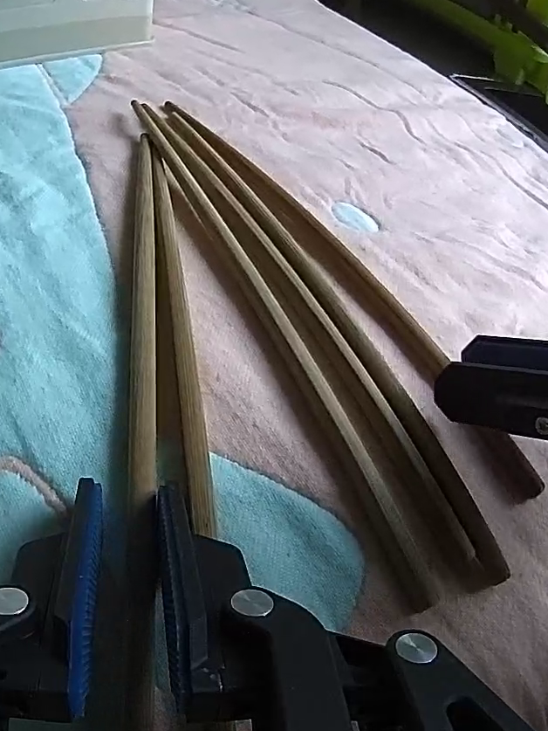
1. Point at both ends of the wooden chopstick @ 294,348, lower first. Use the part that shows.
430,606 and 130,104
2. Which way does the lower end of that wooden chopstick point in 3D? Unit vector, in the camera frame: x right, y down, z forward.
x=0.45, y=0.78, z=-0.43
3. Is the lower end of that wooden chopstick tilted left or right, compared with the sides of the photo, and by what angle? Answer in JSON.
{"direction": "right", "degrees": 31}
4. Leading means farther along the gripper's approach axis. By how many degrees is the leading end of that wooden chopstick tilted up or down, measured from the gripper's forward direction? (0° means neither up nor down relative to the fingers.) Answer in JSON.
{"direction": "up", "degrees": 40}
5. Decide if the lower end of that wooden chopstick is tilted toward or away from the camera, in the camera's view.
toward
